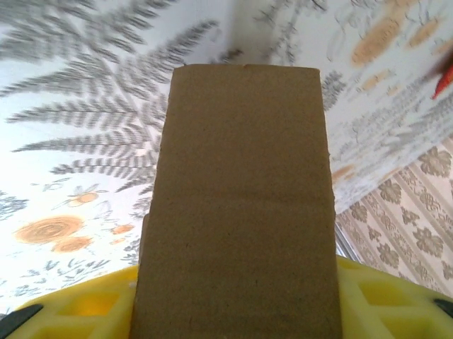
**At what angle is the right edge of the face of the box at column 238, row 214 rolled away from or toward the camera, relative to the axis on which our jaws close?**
Away from the camera by 3 degrees.

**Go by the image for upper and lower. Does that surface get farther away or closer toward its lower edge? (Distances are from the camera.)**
Closer.

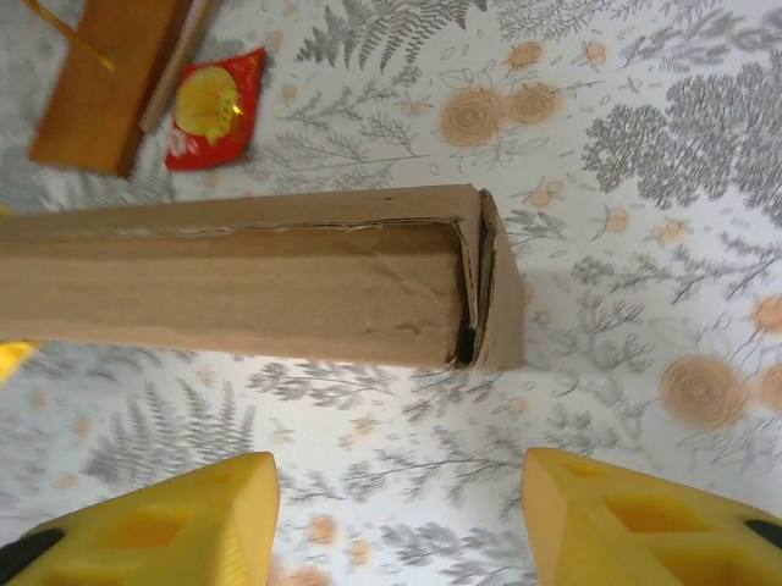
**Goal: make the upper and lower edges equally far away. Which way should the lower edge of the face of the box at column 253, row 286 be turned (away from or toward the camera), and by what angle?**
Turn it toward the camera by 5 degrees.

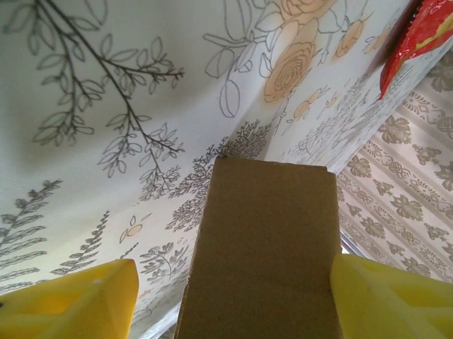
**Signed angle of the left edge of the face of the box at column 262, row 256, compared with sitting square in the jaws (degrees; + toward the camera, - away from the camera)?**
5

